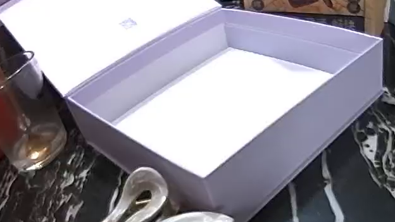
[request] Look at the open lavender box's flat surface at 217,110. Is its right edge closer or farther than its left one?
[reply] Closer.
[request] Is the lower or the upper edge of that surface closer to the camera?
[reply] Lower.
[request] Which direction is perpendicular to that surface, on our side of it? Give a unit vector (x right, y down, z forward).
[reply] x=-0.26, y=-0.81, z=-0.53
